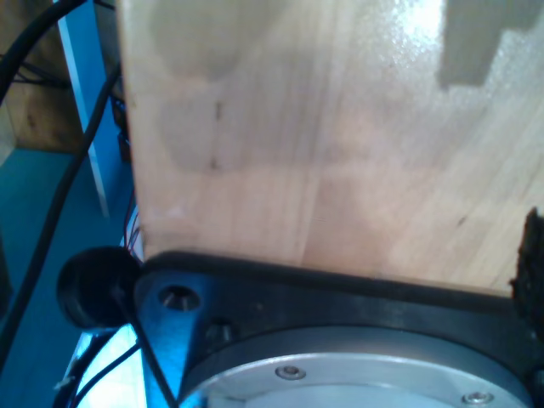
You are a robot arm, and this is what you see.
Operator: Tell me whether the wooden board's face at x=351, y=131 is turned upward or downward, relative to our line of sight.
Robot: down
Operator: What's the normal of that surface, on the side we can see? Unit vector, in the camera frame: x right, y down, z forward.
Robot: x=-0.08, y=0.68, z=-0.73
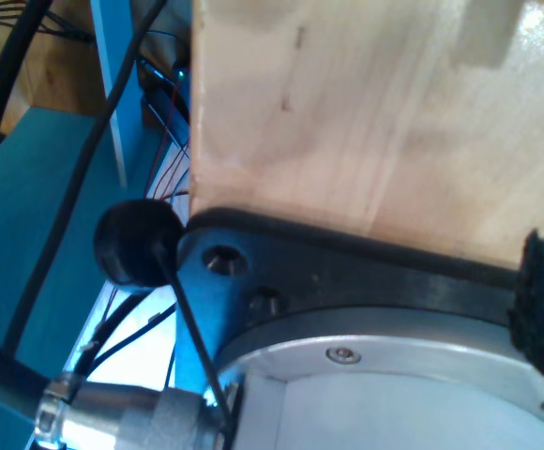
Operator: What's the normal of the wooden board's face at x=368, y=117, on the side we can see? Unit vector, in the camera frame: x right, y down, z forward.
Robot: x=-0.17, y=0.72, z=-0.67
